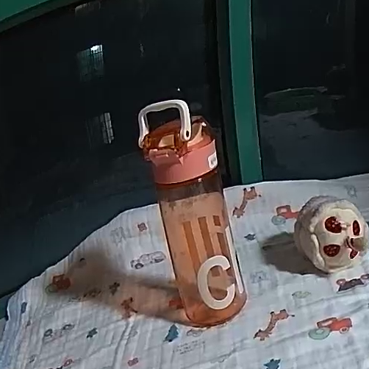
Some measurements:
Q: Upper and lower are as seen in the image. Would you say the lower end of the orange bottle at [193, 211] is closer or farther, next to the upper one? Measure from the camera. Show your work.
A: Ends: lower [222, 324]; upper [173, 97]
Axis, upper to lower (right, down, forward): x=0.23, y=0.94, z=0.24
Result: farther
